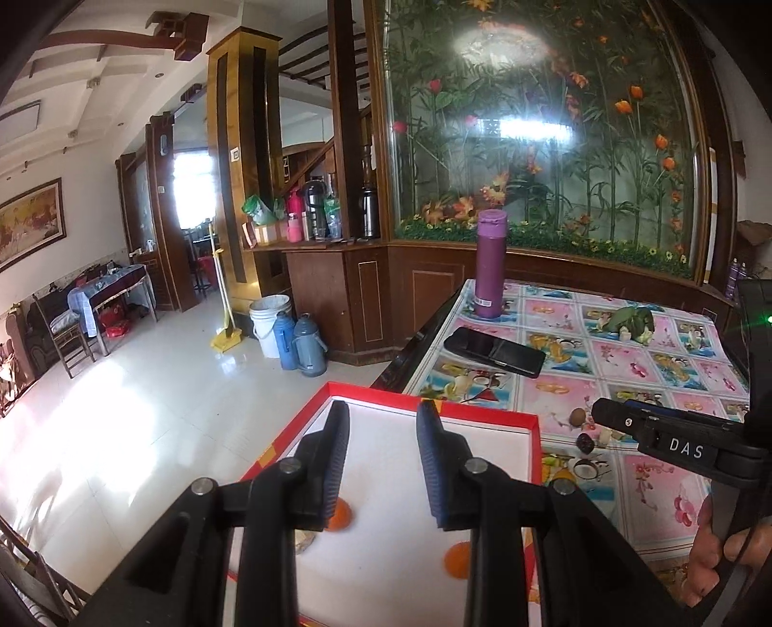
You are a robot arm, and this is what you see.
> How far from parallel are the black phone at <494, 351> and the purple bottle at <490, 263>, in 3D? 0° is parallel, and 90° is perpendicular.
87 degrees
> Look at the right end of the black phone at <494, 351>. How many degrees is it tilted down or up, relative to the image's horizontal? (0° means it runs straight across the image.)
19 degrees down
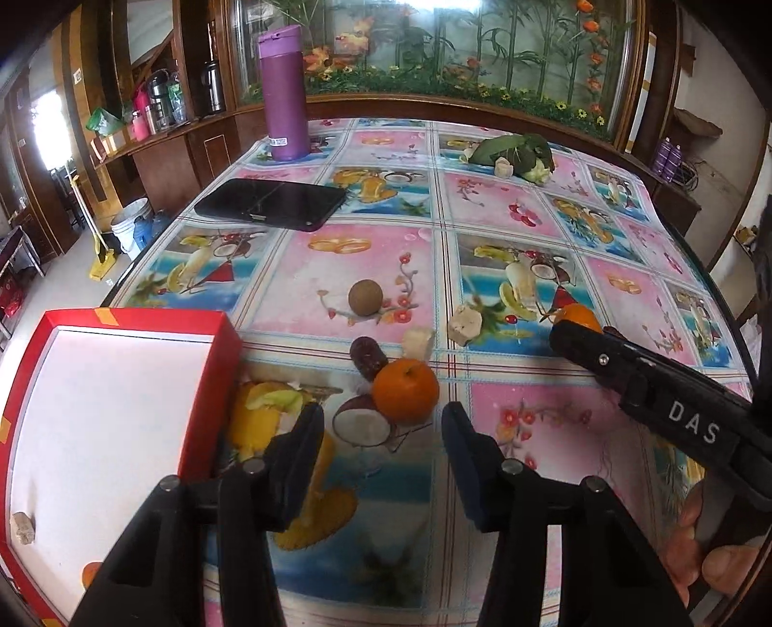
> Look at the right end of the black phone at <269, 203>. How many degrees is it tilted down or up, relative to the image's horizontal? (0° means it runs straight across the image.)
5 degrees down
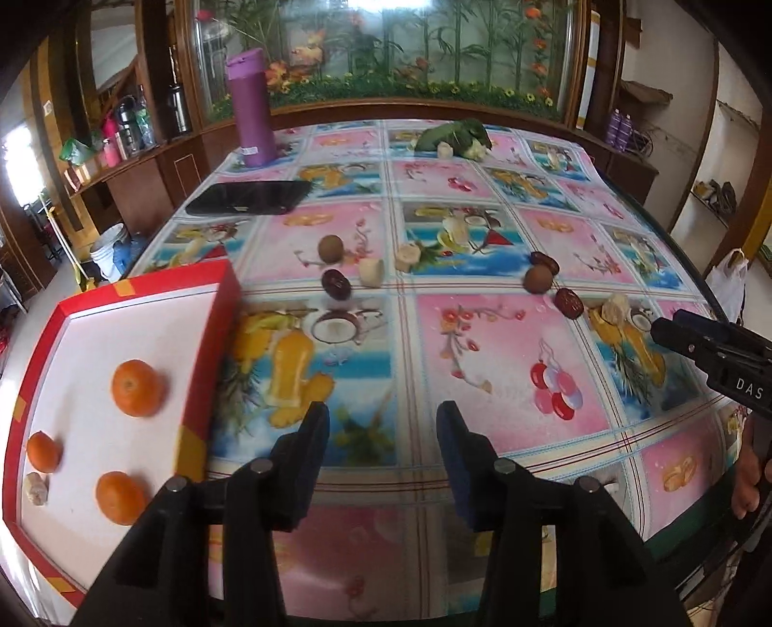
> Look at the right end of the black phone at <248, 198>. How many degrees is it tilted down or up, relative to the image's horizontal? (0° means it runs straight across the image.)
3 degrees up
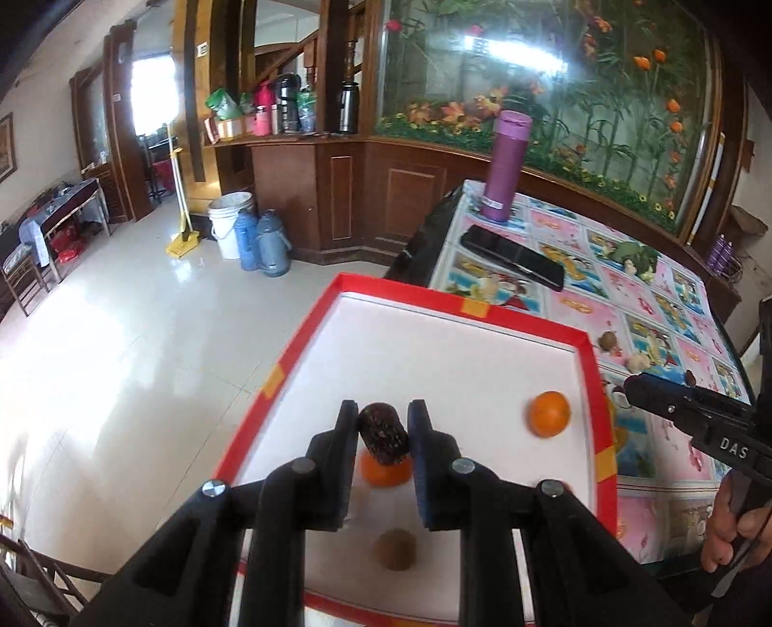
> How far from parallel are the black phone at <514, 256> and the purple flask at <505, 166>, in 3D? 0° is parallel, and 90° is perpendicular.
88 degrees
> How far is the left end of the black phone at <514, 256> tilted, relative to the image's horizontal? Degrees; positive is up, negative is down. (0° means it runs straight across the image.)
25
